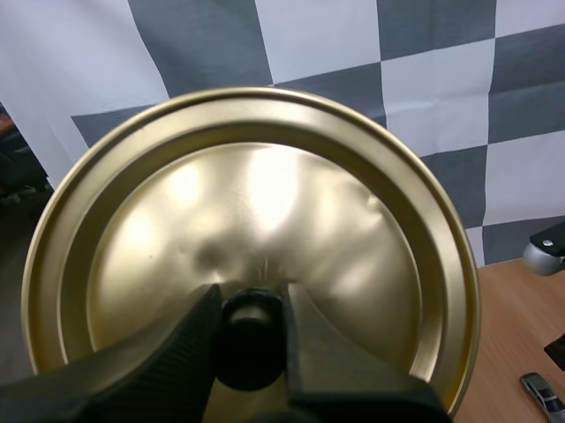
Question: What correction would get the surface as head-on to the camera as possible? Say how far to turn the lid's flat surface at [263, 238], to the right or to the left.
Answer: turn it to the right by 5 degrees

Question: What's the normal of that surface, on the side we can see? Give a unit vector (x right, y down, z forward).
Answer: [-0.04, 0.00, -1.00]

